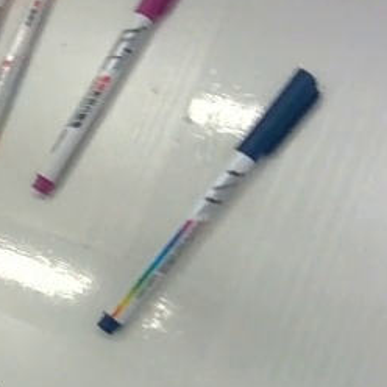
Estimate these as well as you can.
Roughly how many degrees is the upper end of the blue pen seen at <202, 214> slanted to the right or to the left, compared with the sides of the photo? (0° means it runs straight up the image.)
40 degrees right.
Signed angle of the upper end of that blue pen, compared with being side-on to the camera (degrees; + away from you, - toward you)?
6
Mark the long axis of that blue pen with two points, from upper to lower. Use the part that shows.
<315, 77> and <104, 331>
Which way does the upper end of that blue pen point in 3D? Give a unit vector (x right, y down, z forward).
x=0.60, y=-0.79, z=0.12
